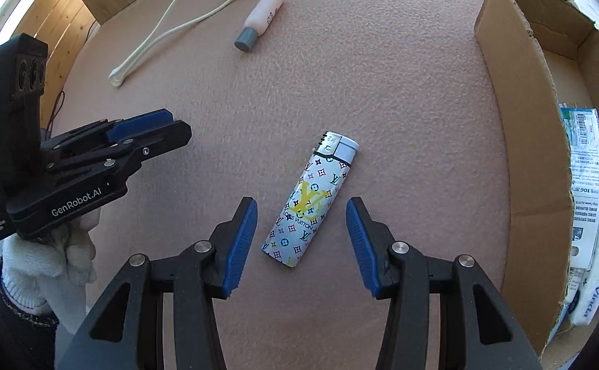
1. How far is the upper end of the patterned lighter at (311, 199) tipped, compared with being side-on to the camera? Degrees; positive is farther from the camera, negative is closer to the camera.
-3
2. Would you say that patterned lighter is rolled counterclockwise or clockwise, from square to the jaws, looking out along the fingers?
Clockwise.
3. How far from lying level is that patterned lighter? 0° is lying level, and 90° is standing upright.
1 deg.
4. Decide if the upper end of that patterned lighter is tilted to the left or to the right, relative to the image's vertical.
To the right.
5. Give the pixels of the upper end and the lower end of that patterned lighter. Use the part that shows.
(345, 136) and (275, 260)
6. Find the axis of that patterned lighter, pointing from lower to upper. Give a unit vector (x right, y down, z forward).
x=0.49, y=-0.87, z=-0.02
